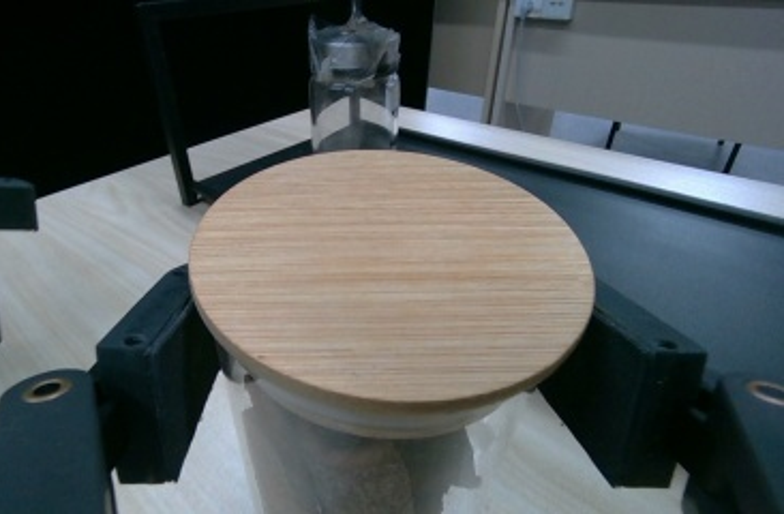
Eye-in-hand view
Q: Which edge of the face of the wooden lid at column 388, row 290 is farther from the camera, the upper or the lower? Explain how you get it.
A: Normal (right, down, forward): (0.10, -0.75, -0.66)
Result: The upper edge
